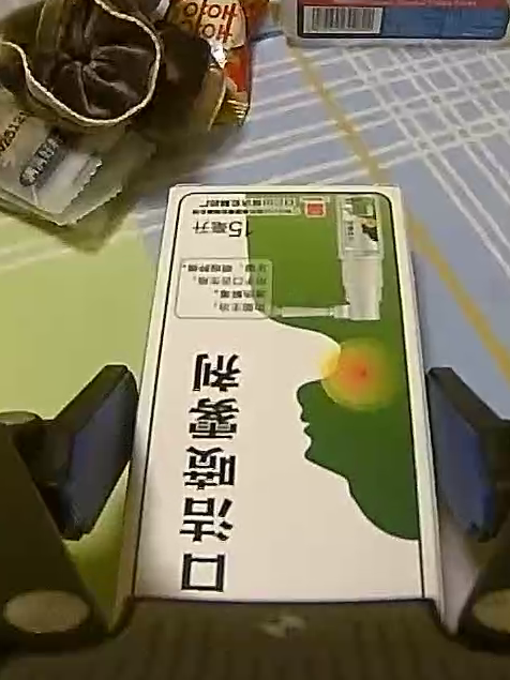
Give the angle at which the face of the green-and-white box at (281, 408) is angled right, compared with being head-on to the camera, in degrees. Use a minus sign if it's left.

-2

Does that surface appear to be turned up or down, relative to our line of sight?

up

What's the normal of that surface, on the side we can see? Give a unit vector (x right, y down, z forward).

(-0.06, -0.53, -0.85)

